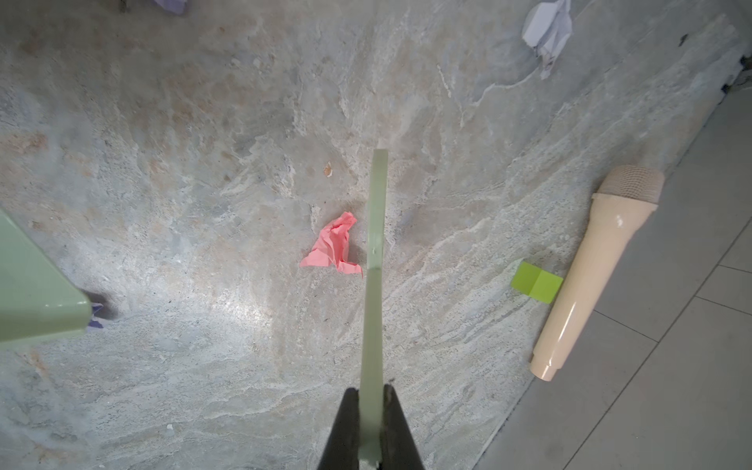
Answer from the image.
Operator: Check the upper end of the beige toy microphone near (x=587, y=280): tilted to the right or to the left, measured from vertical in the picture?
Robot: right
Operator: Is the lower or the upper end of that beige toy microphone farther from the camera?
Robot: lower
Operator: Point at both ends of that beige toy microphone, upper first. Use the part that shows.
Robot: (x=643, y=167) and (x=539, y=378)
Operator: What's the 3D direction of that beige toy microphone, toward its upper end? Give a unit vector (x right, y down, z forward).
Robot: (0.21, -0.95, -0.25)
